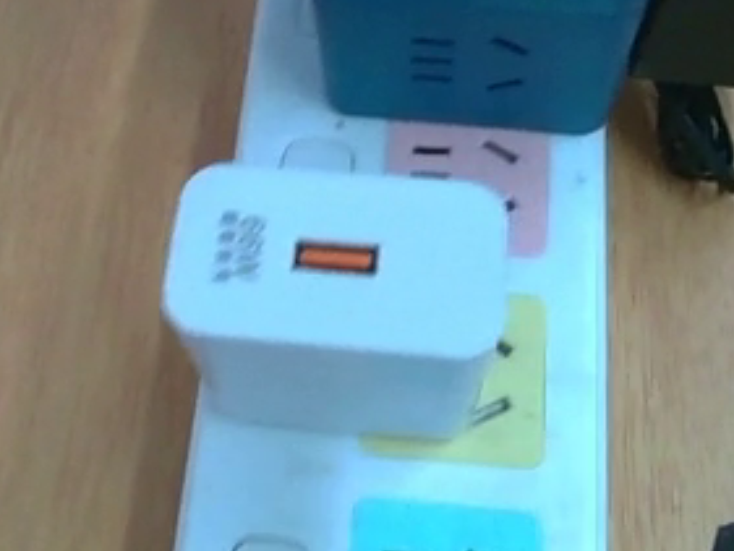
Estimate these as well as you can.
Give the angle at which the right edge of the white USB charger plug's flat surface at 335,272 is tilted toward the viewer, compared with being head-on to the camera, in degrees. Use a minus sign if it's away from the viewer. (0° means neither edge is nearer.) 2
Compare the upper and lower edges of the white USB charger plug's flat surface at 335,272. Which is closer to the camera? The lower edge
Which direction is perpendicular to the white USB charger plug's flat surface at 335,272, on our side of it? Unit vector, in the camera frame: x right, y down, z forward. (-0.01, -0.37, -0.93)
